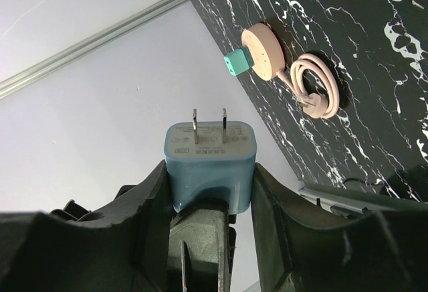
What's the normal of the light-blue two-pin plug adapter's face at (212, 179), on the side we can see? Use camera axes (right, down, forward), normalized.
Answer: x=0.02, y=0.62, z=-0.78
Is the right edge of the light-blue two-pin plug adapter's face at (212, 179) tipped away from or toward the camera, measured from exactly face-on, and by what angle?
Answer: 1° away from the camera
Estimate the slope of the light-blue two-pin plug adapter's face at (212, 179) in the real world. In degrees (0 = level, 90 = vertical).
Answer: 70°
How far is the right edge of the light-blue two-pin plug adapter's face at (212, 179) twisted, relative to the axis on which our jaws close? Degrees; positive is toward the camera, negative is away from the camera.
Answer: -1
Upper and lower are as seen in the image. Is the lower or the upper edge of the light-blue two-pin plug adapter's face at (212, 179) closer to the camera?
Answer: the upper edge
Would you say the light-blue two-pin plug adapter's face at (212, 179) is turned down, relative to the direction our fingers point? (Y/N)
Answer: N
